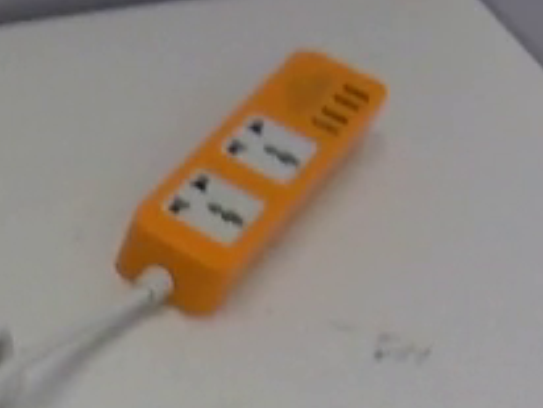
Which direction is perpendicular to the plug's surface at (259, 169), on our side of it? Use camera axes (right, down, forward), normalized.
x=0.31, y=-0.70, z=-0.64
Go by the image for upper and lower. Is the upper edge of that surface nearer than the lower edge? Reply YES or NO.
NO
